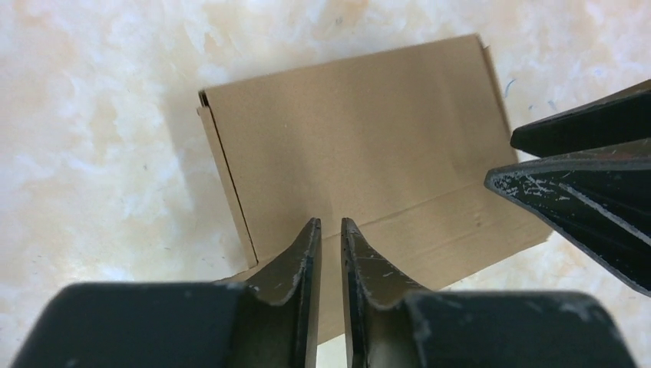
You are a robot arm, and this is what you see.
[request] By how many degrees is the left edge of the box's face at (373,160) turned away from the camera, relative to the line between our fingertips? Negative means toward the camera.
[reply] -14
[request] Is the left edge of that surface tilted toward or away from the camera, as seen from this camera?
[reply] Toward
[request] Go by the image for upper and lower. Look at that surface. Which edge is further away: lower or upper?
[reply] Upper
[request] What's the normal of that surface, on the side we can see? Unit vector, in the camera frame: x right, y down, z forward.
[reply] (0.23, -0.09, -0.97)
